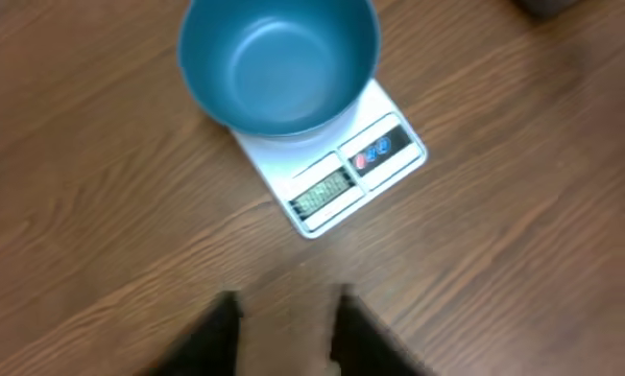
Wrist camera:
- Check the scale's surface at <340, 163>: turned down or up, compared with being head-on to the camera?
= up
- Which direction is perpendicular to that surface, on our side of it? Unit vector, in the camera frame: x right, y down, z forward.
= (0.06, -0.08, -1.00)
